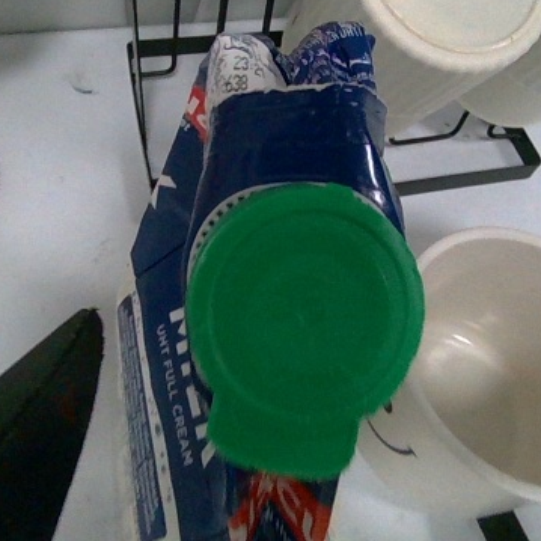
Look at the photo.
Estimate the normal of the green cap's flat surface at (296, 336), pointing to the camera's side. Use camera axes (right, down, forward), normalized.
x=0.05, y=0.01, z=-1.00

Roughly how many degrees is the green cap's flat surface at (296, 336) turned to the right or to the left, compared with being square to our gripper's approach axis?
right by 2 deg

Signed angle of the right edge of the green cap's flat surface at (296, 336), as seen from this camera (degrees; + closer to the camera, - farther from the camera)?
-5

